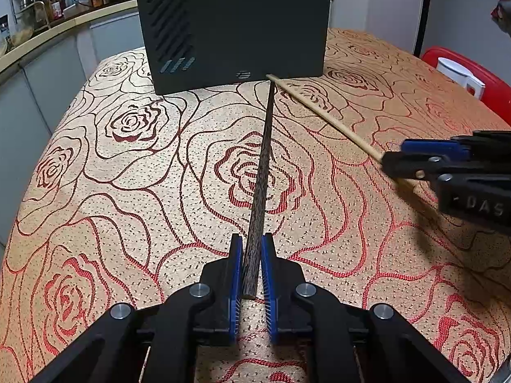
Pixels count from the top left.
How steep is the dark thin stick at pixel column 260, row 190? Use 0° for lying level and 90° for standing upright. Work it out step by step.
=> Ends: lower column 246, row 298; upper column 272, row 81
Axis, upper to lower (right, down, forward): (-0.10, 0.74, -0.66)
Up: (-0.01, -0.67, -0.75)
Result: 0°.
